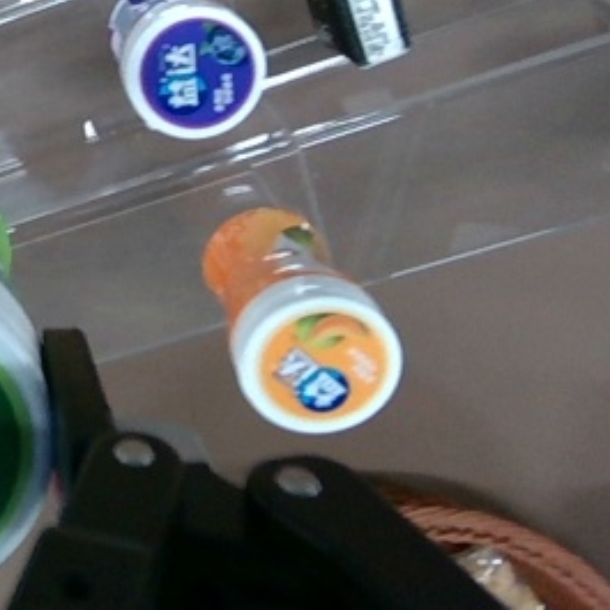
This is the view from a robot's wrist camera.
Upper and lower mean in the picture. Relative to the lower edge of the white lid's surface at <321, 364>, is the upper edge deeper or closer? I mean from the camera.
Closer.
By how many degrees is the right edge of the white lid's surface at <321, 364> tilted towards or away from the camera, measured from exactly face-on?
18 degrees away.
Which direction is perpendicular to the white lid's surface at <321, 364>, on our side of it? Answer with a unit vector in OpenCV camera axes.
[0.25, 0.47, -0.84]
